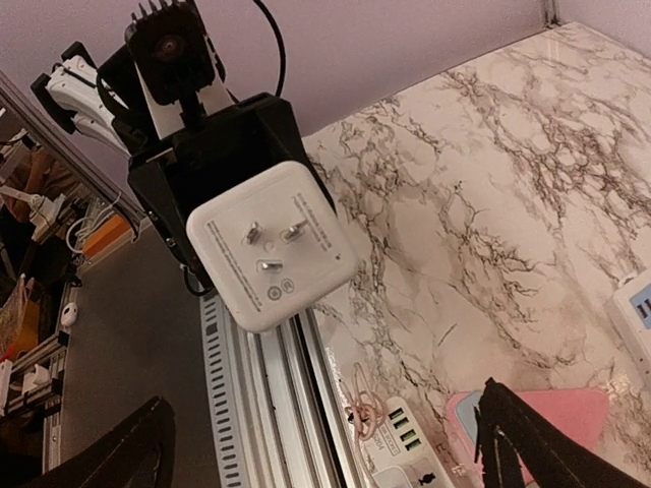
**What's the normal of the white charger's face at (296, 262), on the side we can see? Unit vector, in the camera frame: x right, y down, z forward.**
[0.22, -0.10, -0.97]

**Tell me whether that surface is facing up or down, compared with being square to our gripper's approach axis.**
up

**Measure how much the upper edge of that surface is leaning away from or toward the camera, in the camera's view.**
3° away

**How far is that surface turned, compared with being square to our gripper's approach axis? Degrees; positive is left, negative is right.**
-13

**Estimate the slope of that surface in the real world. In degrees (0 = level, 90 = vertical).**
46°

